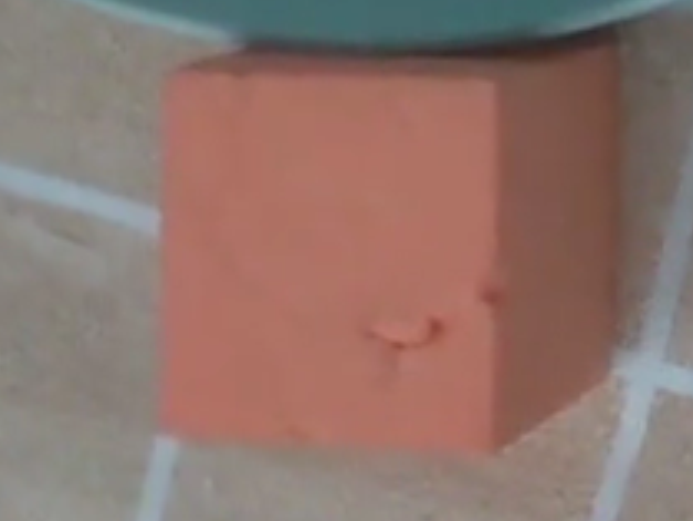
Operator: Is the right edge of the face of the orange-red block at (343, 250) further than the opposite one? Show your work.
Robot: Normal (right, down, forward): [-0.38, 0.18, -0.91]
Result: No.
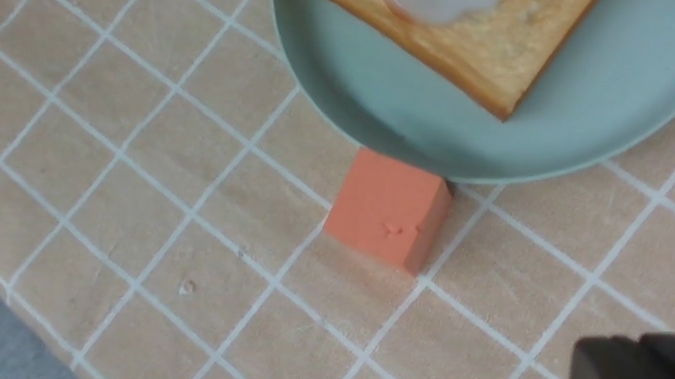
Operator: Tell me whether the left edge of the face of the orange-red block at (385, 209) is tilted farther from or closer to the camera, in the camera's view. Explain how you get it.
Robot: Normal (right, down, forward): [-0.22, -0.20, -0.95]
Result: Farther.
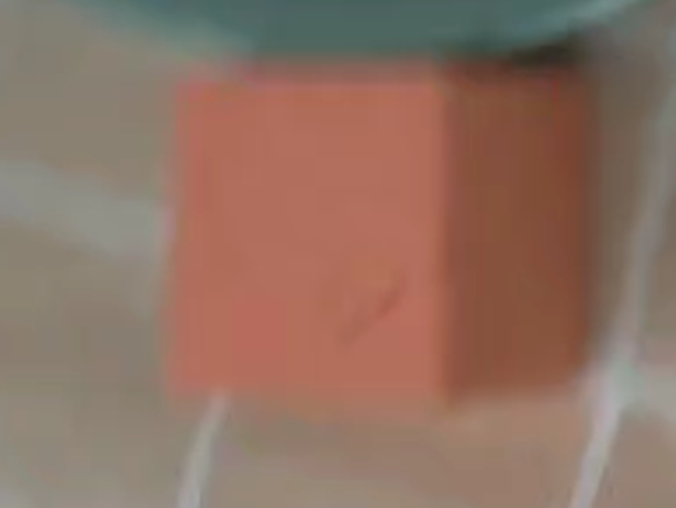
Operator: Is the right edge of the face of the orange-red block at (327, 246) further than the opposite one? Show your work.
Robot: Normal (right, down, forward): [-0.47, 0.02, -0.88]
Result: No.
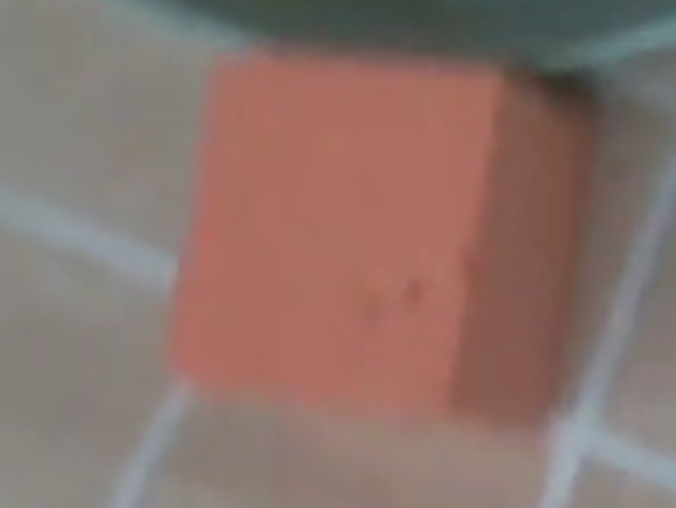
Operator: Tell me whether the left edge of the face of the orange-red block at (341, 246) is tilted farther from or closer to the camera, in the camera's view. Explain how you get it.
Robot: Normal (right, down, forward): [-0.35, -0.09, -0.93]
Result: Farther.
